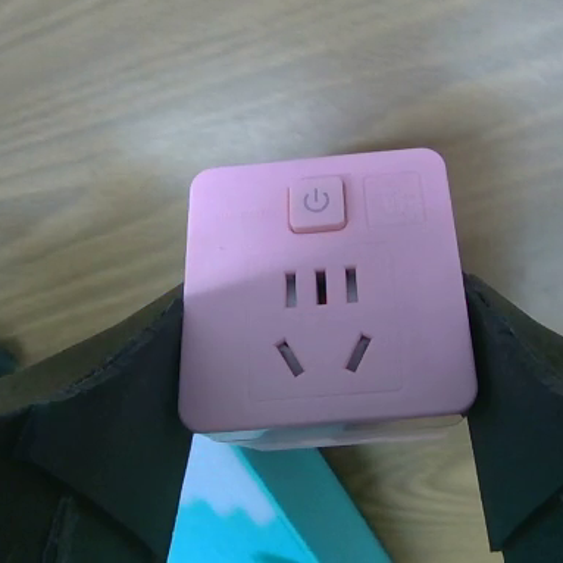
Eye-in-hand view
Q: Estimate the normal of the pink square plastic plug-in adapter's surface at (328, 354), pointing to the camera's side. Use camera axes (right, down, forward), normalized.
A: (-0.16, -0.21, -0.96)
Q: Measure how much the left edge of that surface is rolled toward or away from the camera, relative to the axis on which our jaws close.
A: Away by 2 deg.
